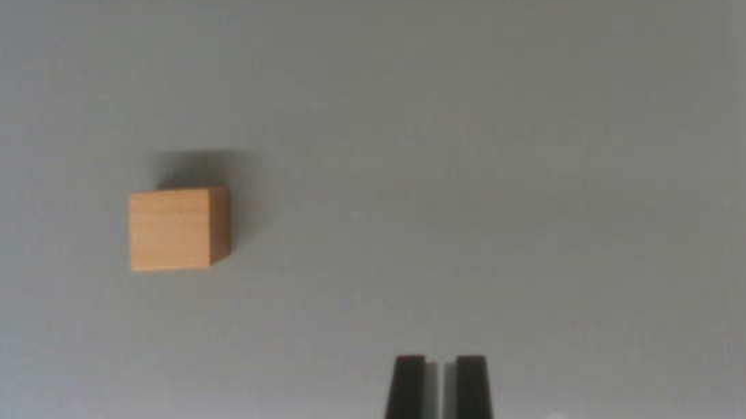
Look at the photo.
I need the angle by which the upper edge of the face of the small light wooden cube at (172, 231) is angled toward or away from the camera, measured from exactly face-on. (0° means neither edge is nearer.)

6° toward

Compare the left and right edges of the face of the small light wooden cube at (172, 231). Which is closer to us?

Right

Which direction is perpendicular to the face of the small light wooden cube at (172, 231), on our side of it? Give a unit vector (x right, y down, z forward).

x=-0.08, y=0.08, z=-0.99

